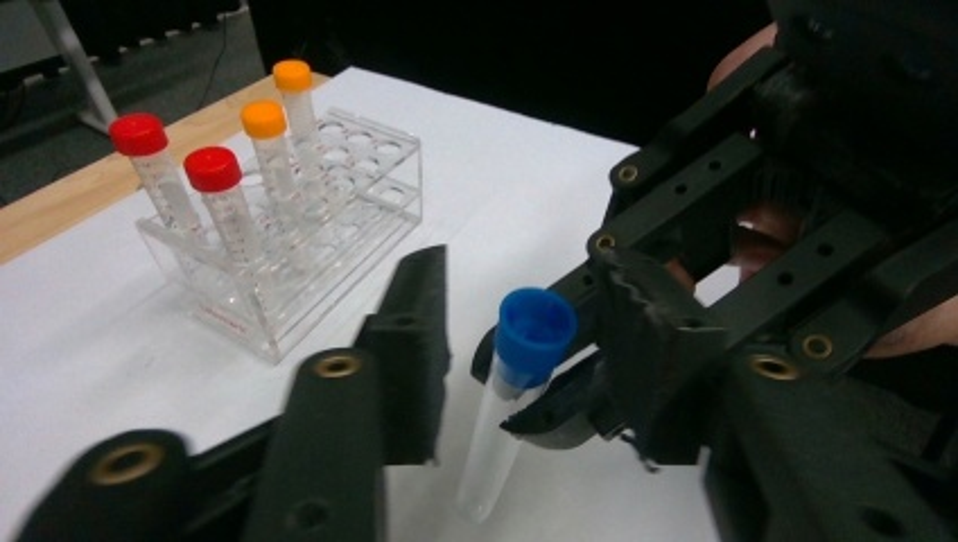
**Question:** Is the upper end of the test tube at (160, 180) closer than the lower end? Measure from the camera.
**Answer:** yes

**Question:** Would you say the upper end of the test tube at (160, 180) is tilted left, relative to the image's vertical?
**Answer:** yes

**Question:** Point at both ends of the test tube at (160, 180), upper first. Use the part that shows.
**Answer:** (128, 114) and (190, 240)

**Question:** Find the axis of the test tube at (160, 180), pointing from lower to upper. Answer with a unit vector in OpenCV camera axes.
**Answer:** [0.10, -0.65, -0.75]

